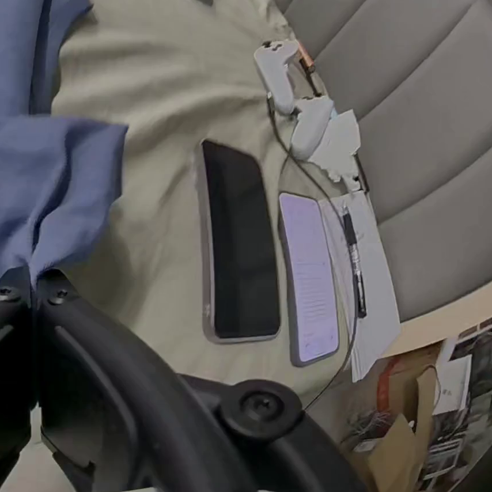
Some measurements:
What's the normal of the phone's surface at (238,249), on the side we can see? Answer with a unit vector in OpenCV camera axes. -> (0.73, -0.27, -0.63)
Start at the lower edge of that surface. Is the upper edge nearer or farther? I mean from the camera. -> farther
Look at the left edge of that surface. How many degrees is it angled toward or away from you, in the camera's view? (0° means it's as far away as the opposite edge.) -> 48 deg toward me
